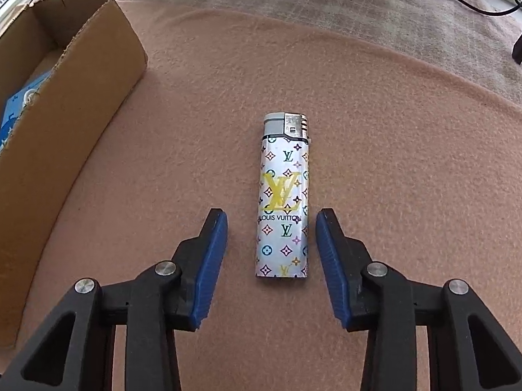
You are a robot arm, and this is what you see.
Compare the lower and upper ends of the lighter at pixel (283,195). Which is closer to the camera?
Lower.
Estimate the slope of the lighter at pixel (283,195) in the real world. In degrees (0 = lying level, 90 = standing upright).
2 degrees.
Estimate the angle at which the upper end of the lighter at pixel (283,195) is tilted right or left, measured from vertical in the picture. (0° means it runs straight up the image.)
Right by 2 degrees.
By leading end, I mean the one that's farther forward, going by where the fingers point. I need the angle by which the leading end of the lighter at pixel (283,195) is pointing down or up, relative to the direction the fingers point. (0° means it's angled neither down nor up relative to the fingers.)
Up by 51 degrees.
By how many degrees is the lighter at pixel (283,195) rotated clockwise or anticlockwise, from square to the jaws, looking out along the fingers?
Clockwise by 3 degrees.
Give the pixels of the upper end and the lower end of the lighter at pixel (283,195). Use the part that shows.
(285,112) and (279,278)
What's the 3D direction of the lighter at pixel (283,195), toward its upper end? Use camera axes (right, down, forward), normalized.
x=0.06, y=-0.97, z=0.24
